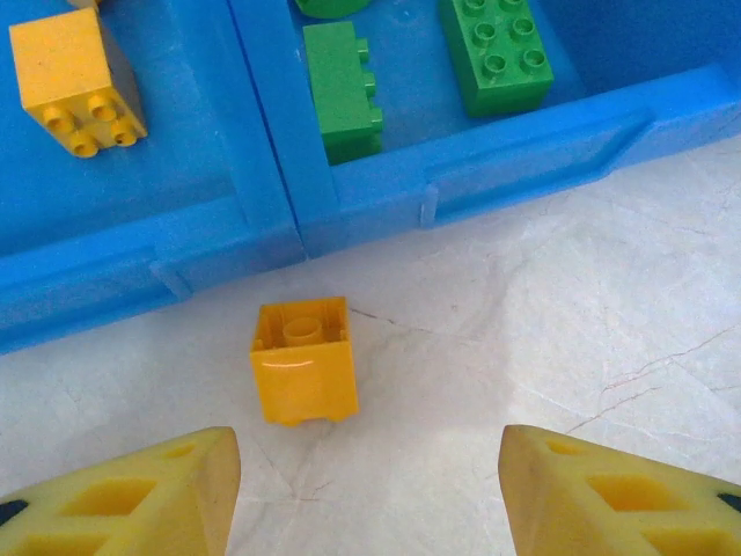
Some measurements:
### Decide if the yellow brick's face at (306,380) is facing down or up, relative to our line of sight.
Down.

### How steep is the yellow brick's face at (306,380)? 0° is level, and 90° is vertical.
40 degrees.

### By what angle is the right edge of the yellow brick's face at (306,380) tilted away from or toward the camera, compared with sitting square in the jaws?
Away from the camera by 5 degrees.

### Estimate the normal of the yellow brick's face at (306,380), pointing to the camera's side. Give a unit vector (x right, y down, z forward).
[0.10, 0.40, -0.91]

